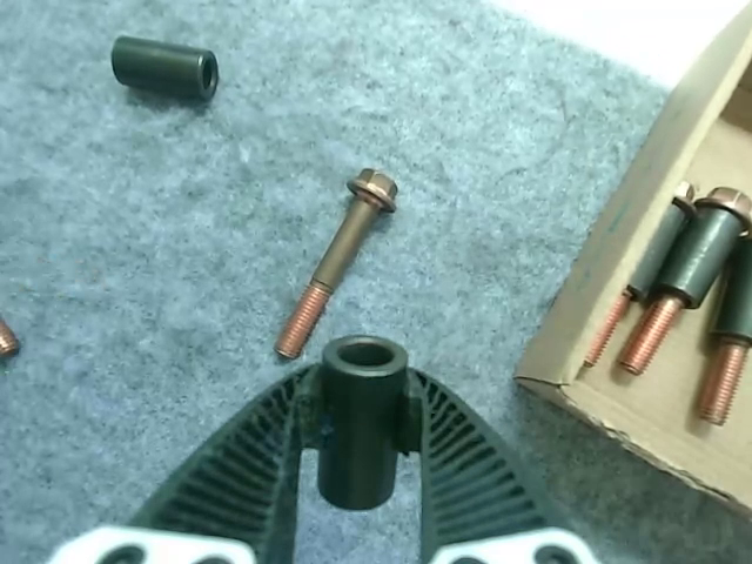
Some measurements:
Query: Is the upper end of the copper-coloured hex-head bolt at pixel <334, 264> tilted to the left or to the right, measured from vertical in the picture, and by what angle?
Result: right by 30 degrees
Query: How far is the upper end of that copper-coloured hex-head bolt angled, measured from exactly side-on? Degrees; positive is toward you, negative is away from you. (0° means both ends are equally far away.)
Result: -3
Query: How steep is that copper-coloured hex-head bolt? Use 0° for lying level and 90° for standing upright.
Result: 4 degrees
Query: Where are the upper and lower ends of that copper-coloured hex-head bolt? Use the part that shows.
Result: <385, 174> and <282, 356>
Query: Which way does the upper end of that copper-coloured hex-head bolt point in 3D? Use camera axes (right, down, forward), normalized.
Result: x=0.49, y=-0.87, z=0.06
